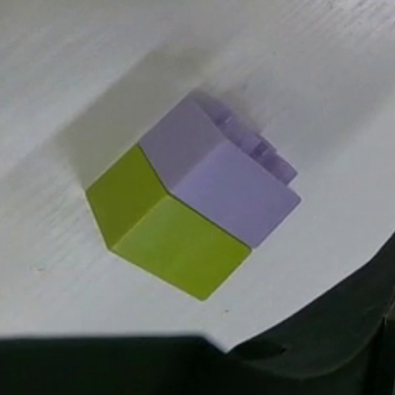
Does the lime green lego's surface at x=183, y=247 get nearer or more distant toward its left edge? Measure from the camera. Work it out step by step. Normal (right, down, forward): [0.23, 0.50, -0.84]
Result: nearer
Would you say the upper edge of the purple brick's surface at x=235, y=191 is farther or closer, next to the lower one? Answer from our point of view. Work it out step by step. Normal (right, down, forward): [0.27, 0.41, -0.87]
Result: closer
